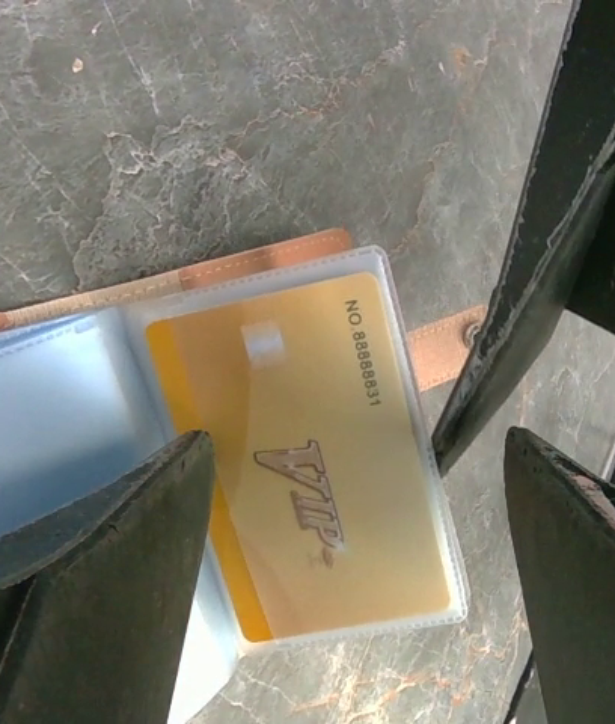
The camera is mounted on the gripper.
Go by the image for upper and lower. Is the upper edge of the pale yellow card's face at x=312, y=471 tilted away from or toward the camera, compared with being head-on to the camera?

Toward

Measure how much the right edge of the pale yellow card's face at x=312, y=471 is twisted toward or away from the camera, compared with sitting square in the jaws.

5° toward

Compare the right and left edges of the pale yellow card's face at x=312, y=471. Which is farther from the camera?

Left

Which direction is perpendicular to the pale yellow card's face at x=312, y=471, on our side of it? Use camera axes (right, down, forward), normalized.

(-0.16, 0.22, -0.96)

